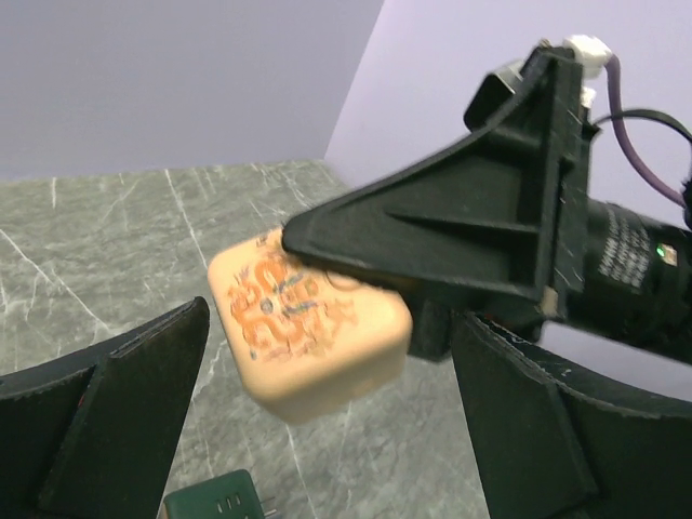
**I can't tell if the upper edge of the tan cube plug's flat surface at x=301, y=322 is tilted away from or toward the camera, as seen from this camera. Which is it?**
away

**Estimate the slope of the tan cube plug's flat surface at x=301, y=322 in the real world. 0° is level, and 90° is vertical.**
38°

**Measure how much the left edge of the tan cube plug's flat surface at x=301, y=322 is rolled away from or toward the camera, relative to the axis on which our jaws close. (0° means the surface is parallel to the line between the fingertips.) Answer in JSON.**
{"direction": "away", "degrees": 2}

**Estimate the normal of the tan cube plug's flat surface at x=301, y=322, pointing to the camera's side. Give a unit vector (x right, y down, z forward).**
x=-0.04, y=-0.39, z=-0.92

